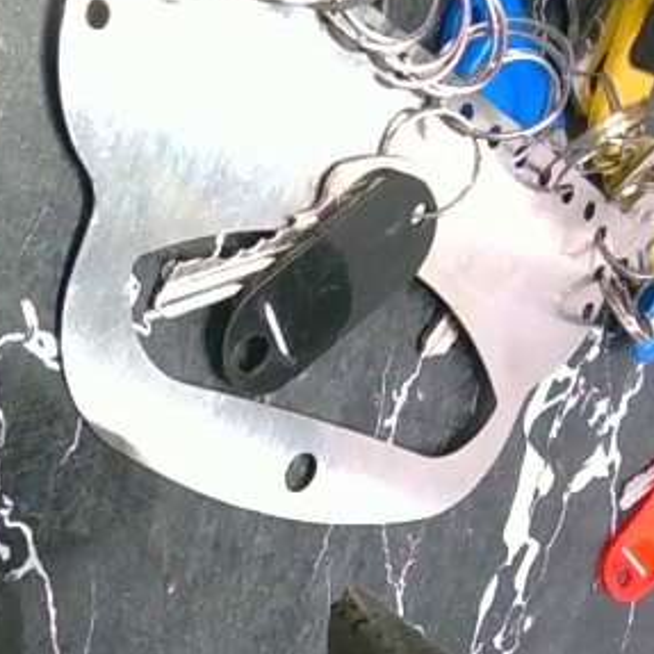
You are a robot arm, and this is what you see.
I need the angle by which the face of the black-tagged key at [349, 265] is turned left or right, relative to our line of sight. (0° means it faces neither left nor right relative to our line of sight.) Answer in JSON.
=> {"direction": "right", "degrees": 52}
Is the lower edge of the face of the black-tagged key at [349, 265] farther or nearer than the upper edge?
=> farther
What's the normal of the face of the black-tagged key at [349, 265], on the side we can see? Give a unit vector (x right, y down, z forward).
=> (0.77, 0.15, -0.62)
